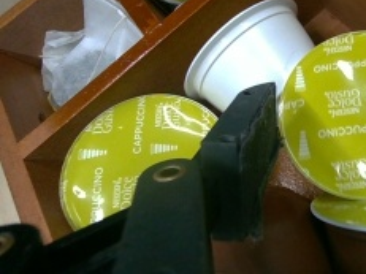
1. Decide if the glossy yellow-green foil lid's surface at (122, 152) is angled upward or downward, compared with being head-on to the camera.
up
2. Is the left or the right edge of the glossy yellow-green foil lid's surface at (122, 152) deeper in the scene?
left
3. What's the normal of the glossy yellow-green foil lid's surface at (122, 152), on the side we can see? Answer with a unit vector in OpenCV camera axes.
x=-0.22, y=-0.24, z=-0.95
